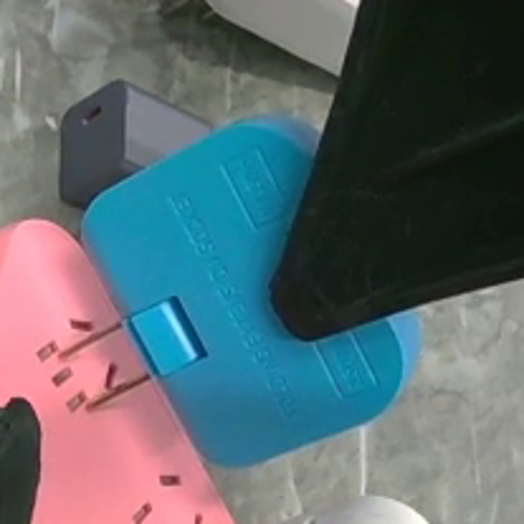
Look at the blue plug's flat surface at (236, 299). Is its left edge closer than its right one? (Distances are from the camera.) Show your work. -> Normal (right, down, forward): (-0.34, 0.20, -0.92)
Result: no
